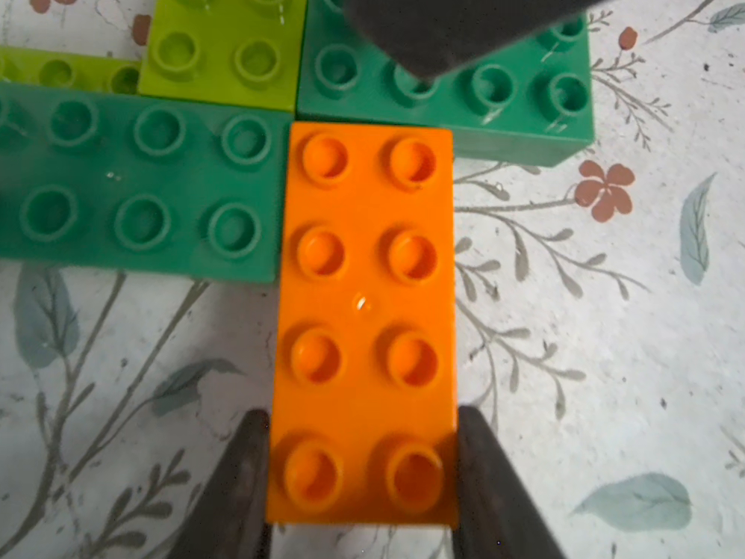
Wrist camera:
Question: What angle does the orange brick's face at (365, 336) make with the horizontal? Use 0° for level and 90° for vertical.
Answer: 4°.

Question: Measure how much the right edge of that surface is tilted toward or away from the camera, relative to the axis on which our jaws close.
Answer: 2° away from the camera.

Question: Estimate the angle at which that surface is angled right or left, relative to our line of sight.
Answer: 1° right.

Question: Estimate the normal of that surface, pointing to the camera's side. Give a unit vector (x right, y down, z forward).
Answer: x=0.04, y=-0.02, z=-1.00

